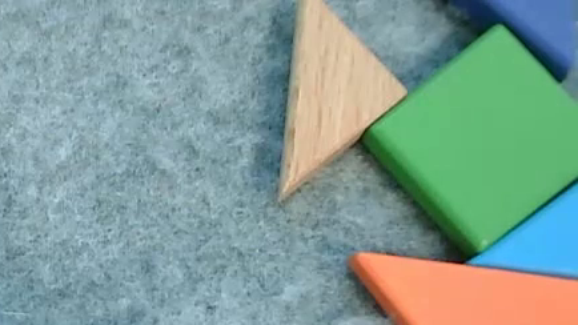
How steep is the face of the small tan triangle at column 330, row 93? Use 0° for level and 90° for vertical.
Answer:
1 degree.
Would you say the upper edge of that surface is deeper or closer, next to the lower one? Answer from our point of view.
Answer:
Deeper.
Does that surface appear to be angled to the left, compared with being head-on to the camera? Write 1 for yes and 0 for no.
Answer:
0
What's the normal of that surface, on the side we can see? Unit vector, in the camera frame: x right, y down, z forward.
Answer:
x=0.11, y=-0.35, z=-0.93
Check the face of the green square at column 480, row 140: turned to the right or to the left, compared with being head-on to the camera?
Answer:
Right.
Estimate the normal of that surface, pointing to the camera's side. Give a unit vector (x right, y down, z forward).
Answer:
x=0.08, y=-0.33, z=-0.94
